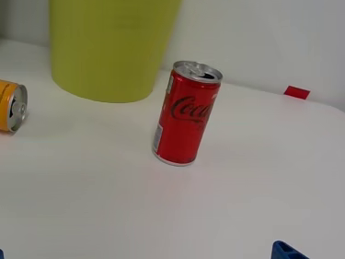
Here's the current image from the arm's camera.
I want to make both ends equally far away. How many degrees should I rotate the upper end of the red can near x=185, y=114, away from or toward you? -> turn it 26° away from me
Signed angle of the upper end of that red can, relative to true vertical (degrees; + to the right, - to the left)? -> 0
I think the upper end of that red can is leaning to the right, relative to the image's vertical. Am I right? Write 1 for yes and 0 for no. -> 1
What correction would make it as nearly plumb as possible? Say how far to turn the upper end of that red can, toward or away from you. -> turn it 1° away from me
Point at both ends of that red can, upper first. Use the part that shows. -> x=200, y=63 and x=170, y=163
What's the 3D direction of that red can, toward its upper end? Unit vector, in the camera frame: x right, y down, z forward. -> [0.24, -0.84, -0.48]
